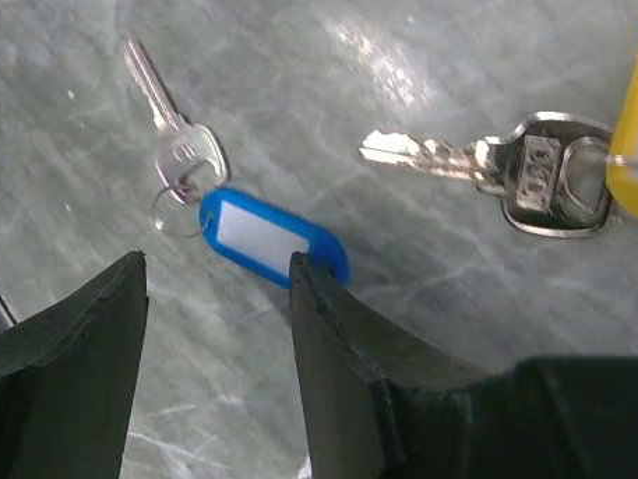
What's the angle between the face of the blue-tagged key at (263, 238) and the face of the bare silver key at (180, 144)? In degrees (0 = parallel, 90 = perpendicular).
1 degree
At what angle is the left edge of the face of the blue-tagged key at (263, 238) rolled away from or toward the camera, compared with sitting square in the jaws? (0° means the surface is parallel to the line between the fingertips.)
Away from the camera by 34 degrees
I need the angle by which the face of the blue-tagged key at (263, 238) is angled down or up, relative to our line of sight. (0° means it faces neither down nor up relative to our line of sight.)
Down by 23 degrees
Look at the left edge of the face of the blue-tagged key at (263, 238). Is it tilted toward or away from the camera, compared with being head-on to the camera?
Away from the camera
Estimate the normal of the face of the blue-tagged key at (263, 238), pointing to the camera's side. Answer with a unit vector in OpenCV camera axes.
(-0.45, 0.34, -0.83)
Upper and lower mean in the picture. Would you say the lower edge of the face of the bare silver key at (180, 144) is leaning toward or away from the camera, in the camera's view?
Away from the camera
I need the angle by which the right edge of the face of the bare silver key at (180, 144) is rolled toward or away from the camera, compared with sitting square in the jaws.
Toward the camera by 34 degrees
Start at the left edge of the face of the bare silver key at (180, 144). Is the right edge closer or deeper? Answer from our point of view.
Closer
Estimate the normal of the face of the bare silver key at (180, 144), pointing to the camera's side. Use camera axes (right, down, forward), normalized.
(-0.45, 0.33, -0.83)
